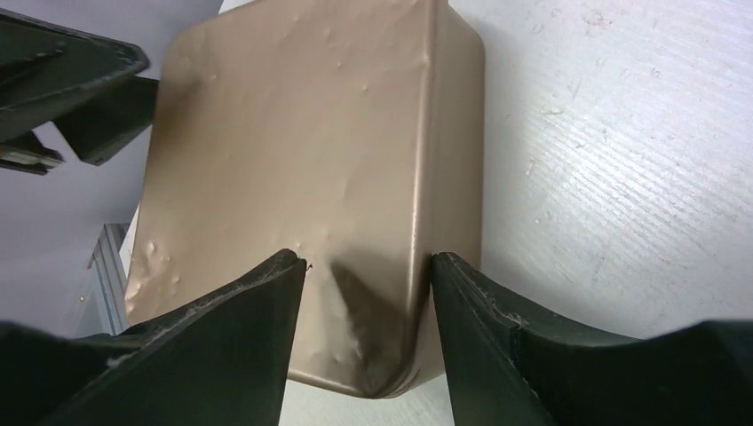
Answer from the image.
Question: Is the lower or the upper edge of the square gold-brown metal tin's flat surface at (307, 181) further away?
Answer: Upper

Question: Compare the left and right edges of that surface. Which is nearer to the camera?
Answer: Right

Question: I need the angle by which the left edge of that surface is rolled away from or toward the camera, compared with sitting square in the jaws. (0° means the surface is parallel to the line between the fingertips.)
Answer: 30° away

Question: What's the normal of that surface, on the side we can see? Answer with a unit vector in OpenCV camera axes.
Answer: x=-0.49, y=-0.13, z=-0.86

